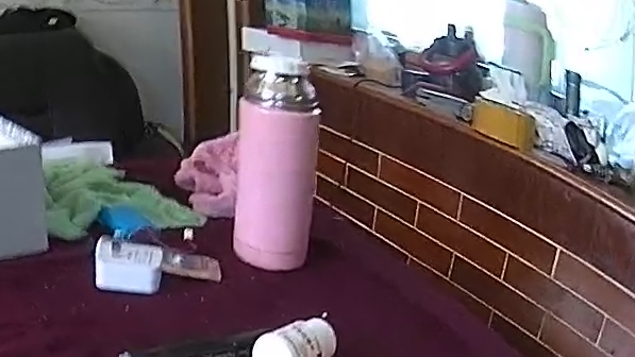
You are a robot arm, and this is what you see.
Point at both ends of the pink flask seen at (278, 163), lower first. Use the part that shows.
(268, 270) and (281, 56)
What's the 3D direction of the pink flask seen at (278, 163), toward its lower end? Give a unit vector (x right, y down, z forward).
(-0.15, 0.96, 0.23)
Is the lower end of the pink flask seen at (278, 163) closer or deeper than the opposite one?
deeper
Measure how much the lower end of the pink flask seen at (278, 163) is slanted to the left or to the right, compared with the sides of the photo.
3 degrees left
